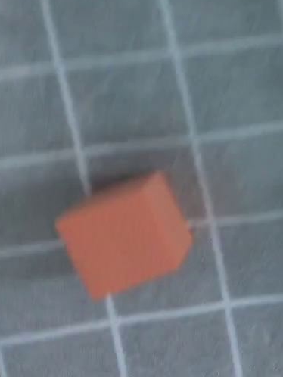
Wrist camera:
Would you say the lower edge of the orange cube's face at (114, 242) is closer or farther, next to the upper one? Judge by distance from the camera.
farther
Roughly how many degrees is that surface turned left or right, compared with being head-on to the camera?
left by 15 degrees
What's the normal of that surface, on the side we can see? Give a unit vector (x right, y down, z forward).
[-0.22, 0.20, -0.95]
